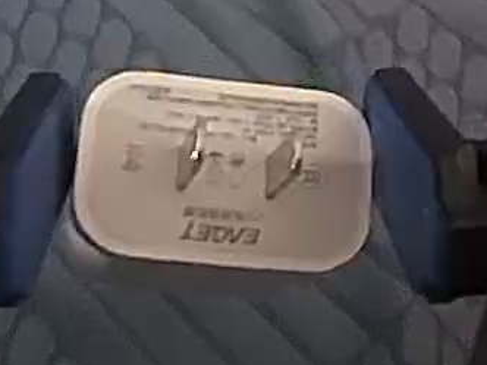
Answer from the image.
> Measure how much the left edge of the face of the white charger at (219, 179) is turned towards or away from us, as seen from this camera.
Towards us by 2 degrees.
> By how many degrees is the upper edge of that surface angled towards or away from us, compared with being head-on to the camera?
Towards us by 7 degrees.
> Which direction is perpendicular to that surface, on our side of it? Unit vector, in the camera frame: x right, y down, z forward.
x=0.06, y=0.13, z=-0.99
